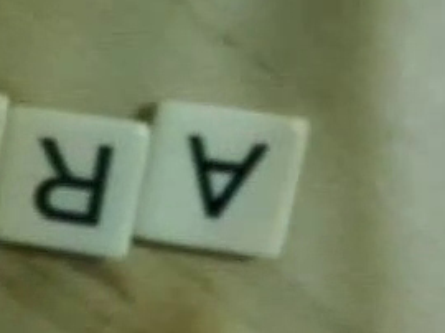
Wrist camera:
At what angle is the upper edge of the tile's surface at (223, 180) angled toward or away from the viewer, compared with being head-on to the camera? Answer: 5 degrees toward the viewer.
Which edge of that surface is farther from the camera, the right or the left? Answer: The right edge.
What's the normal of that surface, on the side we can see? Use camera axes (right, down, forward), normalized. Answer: (0.22, 0.07, -0.97)
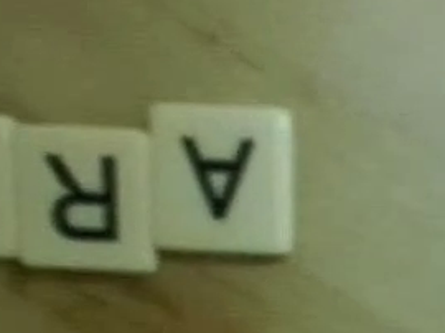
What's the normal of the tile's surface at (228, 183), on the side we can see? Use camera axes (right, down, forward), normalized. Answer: (-0.22, -0.07, -0.97)
